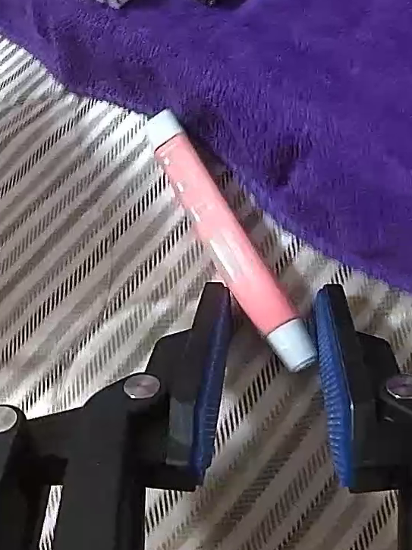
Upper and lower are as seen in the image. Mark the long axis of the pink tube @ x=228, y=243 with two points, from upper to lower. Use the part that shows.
x=154, y=116 and x=306, y=367

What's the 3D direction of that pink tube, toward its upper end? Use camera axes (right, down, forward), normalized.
[-0.49, -0.85, 0.20]

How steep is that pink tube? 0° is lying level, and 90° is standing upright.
10 degrees

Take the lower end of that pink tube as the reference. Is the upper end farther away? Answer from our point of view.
Yes

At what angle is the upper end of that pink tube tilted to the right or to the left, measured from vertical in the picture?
31 degrees left

